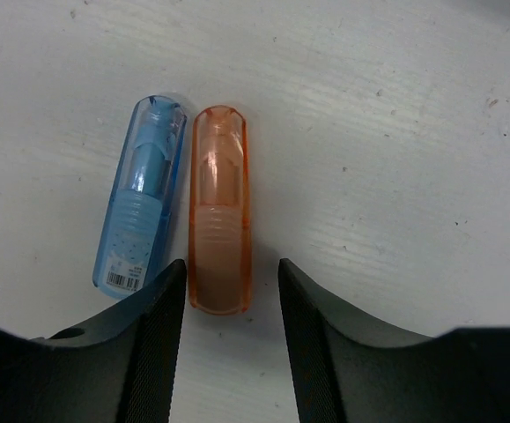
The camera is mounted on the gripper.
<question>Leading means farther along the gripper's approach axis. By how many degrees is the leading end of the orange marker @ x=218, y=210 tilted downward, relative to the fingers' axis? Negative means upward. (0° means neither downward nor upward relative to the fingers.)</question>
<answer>-47</answer>
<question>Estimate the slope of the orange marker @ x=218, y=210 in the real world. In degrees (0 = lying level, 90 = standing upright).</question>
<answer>9°</answer>
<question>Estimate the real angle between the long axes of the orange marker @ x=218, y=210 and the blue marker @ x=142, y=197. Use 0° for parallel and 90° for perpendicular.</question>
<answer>14°</answer>
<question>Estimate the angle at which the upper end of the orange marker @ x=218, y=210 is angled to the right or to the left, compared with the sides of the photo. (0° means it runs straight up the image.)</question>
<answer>to the left by 1°</answer>
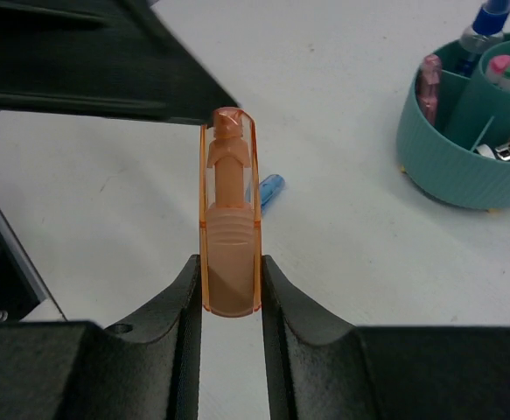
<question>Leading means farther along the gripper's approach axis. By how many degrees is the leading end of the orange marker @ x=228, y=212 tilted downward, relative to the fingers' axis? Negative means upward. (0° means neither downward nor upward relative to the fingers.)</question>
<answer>-53</answer>
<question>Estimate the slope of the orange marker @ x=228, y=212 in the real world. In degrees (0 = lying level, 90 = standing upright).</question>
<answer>40°</answer>
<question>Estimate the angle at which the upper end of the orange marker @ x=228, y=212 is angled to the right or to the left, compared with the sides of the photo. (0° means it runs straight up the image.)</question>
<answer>to the left by 1°</answer>
